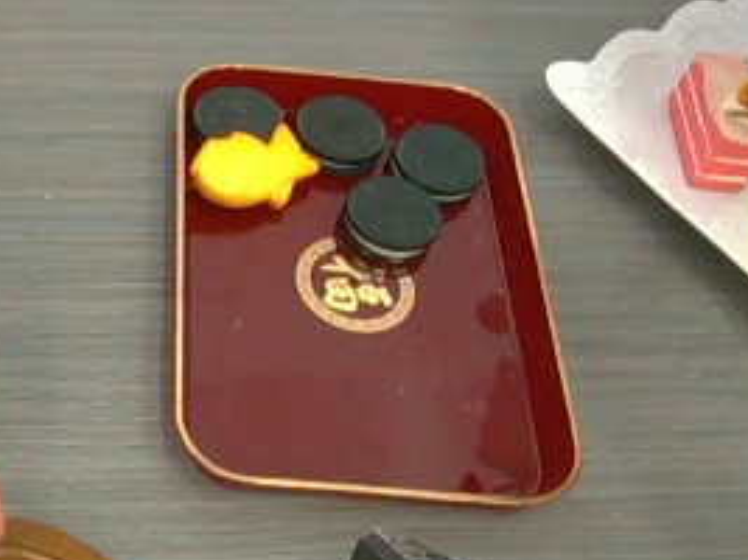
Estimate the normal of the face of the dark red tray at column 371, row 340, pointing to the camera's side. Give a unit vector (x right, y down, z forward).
x=0.28, y=-0.61, z=-0.74
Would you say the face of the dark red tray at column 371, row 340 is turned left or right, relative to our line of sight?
Right.
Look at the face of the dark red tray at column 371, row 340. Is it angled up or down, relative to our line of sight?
Up.
